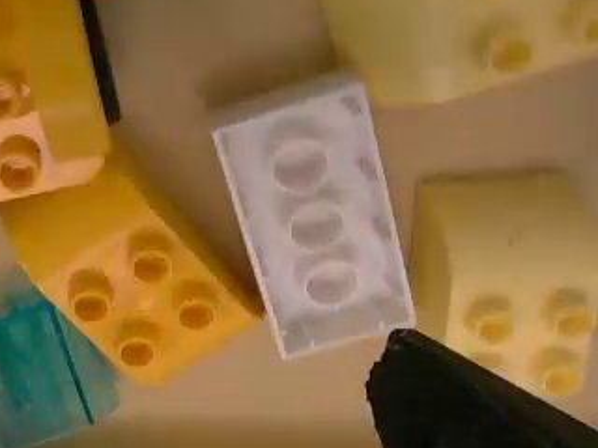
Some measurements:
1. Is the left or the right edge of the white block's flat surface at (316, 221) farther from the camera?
right
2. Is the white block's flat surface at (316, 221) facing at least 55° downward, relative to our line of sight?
no
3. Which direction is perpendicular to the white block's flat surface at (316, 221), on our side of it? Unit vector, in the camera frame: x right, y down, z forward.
(0.30, 0.48, -0.82)
